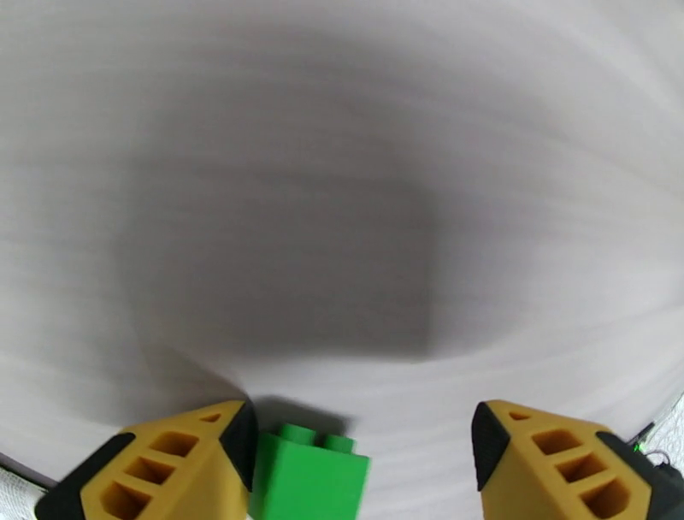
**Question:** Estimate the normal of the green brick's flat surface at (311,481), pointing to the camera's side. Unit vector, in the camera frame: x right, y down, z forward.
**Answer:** (0.44, -0.19, -0.88)

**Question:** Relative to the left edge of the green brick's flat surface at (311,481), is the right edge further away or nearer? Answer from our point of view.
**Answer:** further away

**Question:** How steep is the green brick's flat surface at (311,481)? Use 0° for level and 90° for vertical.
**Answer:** 36 degrees

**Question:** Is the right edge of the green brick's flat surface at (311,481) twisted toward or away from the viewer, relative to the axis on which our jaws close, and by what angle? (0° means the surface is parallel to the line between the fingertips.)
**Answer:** away from the viewer by 27 degrees

